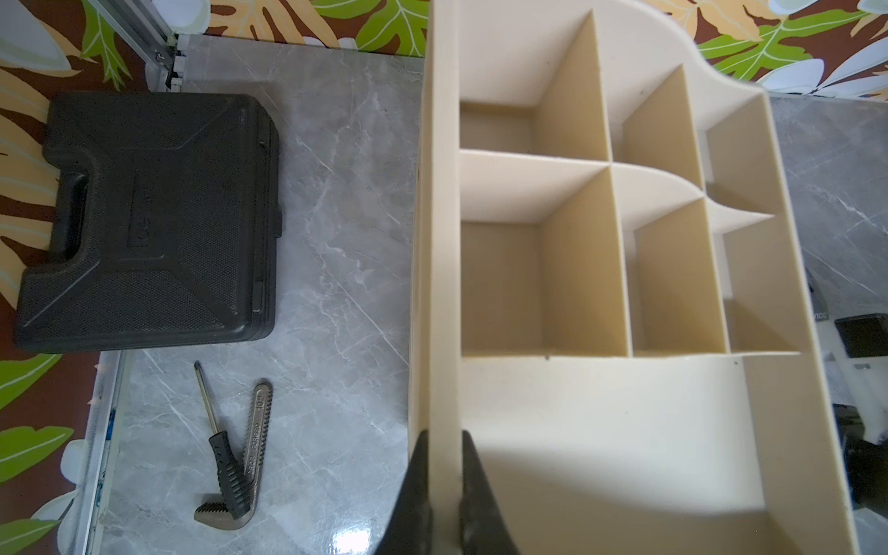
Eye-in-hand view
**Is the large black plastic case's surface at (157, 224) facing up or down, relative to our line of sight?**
up

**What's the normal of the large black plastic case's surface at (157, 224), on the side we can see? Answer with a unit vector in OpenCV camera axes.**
(0.12, -0.18, -0.97)

